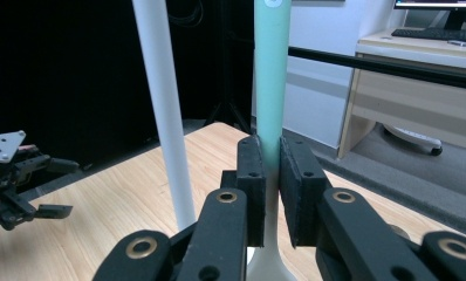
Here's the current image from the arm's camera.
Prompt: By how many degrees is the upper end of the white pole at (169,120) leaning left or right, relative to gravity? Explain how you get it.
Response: Ends: upper (149,0); lower (187,228)
Axis, lower to upper (right, down, forward): x=-0.03, y=-0.87, z=-0.49
Up: x=-0.04, y=-0.87, z=-0.49
Result: 0°

